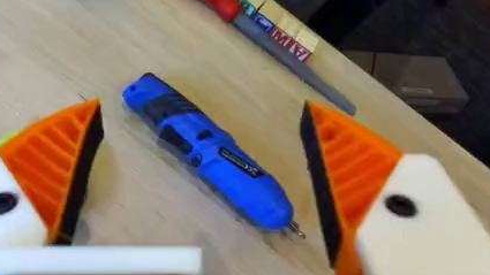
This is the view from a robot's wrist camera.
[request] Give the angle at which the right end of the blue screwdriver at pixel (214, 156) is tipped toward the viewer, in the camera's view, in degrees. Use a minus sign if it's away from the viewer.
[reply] 2
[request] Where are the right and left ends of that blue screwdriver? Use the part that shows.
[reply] (302, 238) and (132, 80)
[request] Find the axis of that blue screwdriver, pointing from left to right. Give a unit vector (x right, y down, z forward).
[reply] x=0.74, y=0.67, z=-0.01
